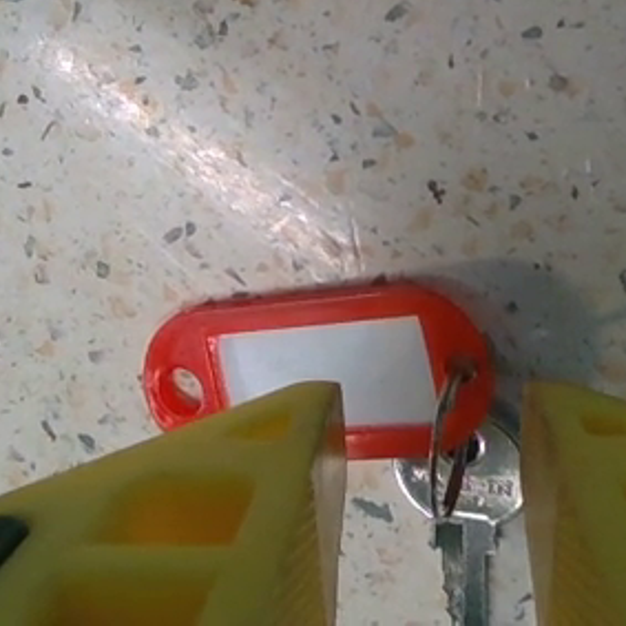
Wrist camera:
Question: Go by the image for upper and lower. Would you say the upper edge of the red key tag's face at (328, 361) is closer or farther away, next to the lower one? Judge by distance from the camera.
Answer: closer

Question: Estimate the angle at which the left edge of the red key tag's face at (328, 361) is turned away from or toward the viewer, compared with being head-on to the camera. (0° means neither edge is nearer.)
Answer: 22 deg away

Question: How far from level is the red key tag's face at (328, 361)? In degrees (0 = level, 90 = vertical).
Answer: 2 deg

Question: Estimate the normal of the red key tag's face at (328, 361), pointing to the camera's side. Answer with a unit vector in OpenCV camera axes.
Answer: x=-0.36, y=0.35, z=-0.87

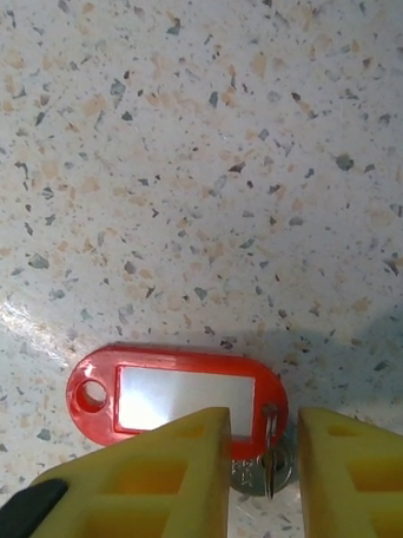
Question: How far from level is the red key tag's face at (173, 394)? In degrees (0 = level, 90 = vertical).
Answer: 1 deg

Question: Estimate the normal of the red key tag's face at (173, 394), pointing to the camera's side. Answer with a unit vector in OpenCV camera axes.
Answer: x=-0.15, y=0.11, z=-0.98

